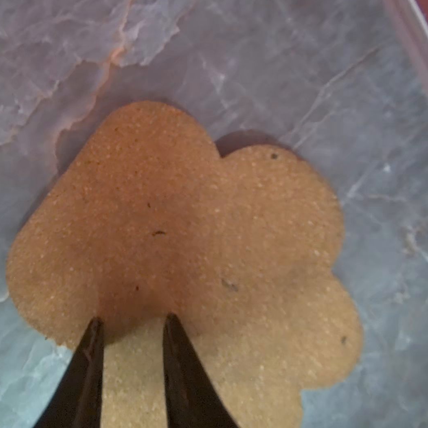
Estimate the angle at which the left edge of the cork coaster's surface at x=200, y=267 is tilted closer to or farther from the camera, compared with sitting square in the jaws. 0°
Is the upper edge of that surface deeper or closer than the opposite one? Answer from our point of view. closer
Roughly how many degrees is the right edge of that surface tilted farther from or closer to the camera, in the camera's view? 15° farther
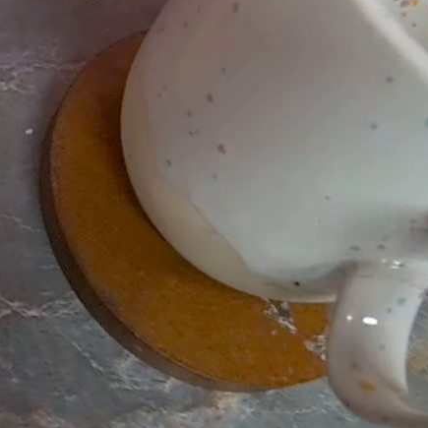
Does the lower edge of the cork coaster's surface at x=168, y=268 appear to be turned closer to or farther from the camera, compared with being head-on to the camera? closer
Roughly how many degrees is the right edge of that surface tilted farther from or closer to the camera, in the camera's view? 28° farther
